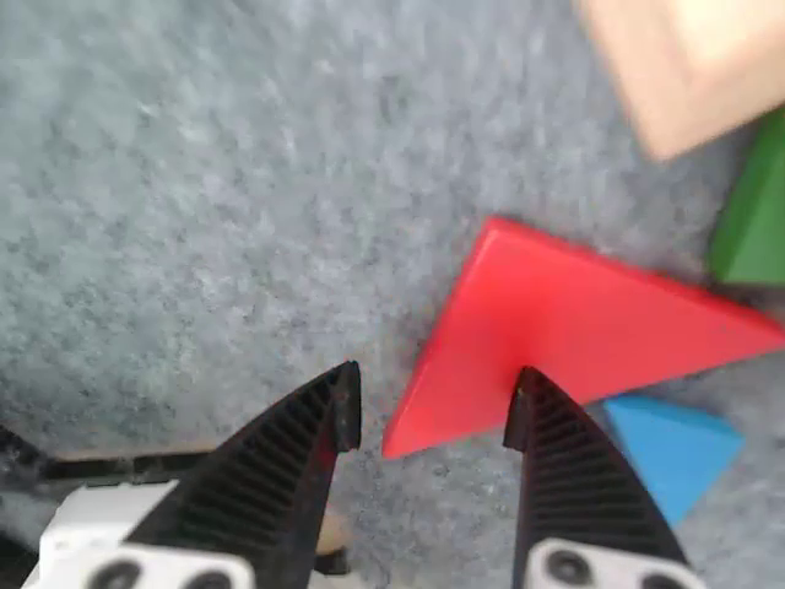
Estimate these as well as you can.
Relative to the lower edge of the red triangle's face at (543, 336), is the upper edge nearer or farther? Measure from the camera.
nearer
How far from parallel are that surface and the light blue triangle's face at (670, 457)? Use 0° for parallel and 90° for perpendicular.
3°
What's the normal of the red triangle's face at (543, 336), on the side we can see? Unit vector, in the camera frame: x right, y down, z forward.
x=-0.04, y=0.53, z=-0.85
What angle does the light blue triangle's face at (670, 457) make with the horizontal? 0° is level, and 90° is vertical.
2°
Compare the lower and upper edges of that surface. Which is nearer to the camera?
upper
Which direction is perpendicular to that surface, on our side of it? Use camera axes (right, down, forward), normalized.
x=-0.08, y=0.53, z=-0.85
